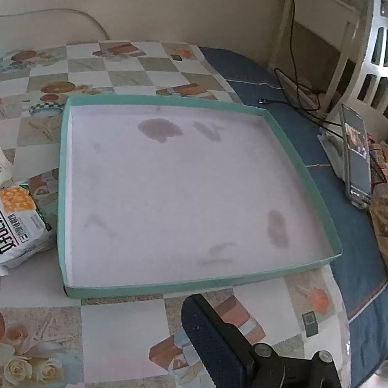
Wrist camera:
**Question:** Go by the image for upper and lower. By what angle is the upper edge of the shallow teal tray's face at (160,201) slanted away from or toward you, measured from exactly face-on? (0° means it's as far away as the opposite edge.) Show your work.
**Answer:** Normal (right, down, forward): x=0.31, y=-0.59, z=-0.74
Result: 36° away

